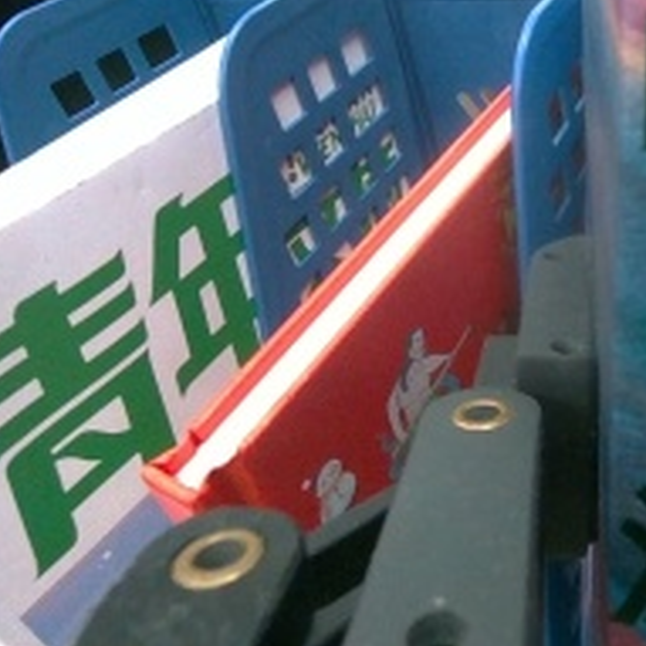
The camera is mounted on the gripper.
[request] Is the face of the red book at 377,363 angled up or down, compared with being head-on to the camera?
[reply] Down.
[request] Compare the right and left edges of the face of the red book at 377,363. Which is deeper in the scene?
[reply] The right edge.
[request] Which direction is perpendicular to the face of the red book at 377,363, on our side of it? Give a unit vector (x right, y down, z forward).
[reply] x=0.77, y=0.19, z=-0.61
